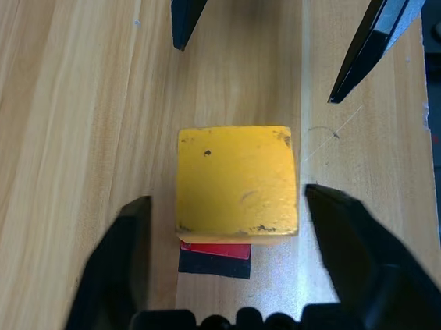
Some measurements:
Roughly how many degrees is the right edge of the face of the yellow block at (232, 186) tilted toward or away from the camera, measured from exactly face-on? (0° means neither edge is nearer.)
2° away
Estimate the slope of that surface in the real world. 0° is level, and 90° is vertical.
0°
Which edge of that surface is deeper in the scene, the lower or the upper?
Upper
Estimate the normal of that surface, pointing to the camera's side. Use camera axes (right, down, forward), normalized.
x=0.00, y=-0.29, z=-0.96
